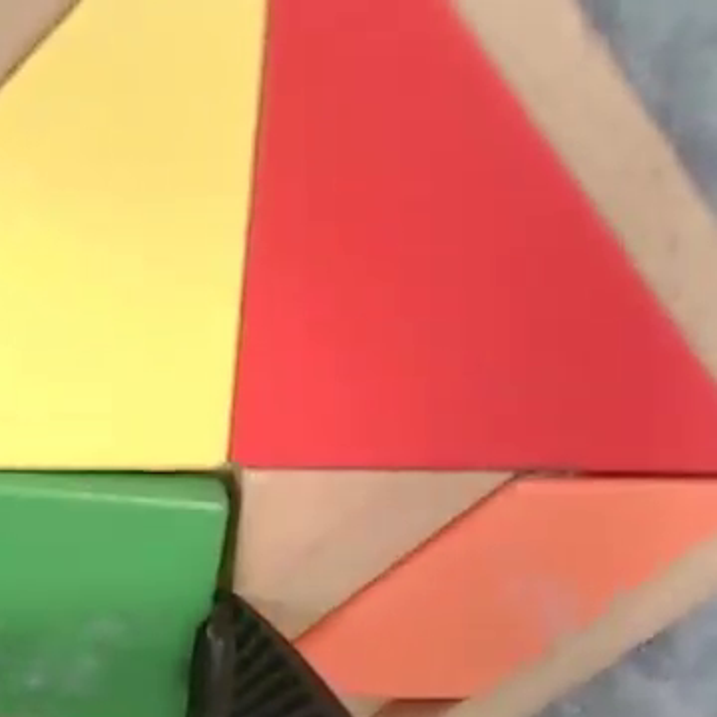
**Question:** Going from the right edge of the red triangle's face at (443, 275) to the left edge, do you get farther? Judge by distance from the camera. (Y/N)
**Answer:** N

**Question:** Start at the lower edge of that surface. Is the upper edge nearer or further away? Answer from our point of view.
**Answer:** Nearer.

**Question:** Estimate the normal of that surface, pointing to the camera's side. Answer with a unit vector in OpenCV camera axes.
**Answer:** (0.34, 0.26, -0.90)

